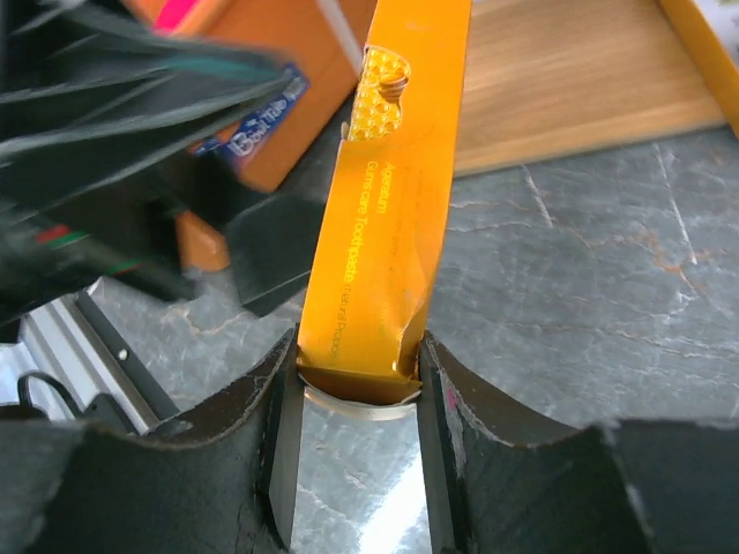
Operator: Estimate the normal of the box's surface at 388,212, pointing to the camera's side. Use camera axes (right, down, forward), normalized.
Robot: (-0.01, -0.42, -0.91)
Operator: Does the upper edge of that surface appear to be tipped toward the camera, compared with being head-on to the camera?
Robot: No.
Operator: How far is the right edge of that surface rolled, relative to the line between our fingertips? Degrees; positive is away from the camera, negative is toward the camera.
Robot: -1
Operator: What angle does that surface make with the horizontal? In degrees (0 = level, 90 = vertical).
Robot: 23°.
